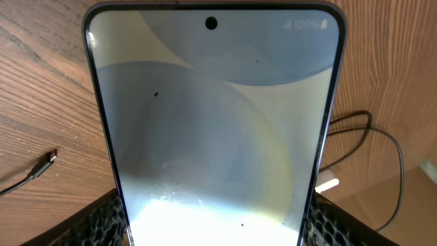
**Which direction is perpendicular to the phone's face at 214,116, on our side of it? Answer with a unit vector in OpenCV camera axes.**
(-0.04, 0.38, -0.92)

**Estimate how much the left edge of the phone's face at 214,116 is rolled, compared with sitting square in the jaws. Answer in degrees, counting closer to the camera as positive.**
-2

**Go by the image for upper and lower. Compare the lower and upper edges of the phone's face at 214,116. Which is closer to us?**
Upper.

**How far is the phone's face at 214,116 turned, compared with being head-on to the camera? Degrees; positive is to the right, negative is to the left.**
-4

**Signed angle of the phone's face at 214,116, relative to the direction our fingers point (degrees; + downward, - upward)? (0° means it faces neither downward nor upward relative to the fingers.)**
-4

